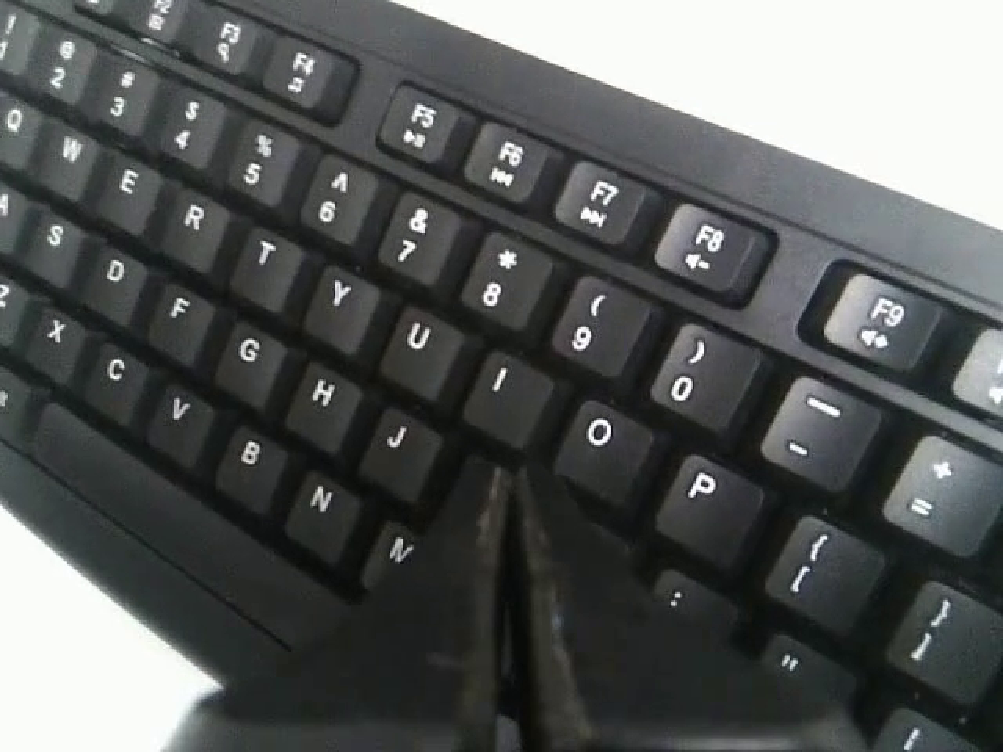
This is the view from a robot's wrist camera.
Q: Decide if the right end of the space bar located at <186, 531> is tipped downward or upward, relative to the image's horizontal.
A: down
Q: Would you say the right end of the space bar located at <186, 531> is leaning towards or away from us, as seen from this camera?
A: towards
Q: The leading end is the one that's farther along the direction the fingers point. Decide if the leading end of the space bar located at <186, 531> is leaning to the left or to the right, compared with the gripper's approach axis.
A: left
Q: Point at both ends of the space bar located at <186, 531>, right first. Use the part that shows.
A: <328, 633> and <31, 421>
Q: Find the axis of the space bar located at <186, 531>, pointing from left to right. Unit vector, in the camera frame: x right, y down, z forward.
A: (0.84, 0.46, -0.28)
